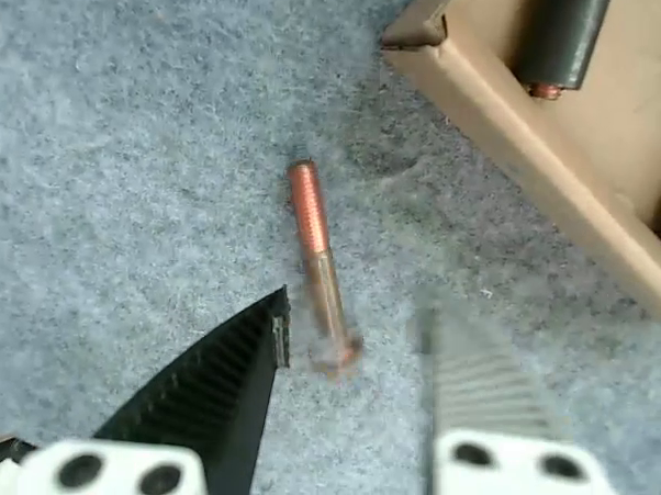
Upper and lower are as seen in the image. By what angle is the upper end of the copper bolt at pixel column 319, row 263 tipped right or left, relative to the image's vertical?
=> 12° left
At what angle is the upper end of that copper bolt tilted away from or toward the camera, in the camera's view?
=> 29° toward the camera
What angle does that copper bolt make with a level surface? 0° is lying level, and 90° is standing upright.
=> 5°
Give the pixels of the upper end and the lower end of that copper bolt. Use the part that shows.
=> column 298, row 161 and column 341, row 369
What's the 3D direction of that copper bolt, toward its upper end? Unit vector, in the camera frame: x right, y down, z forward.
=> [-0.17, -0.89, -0.43]
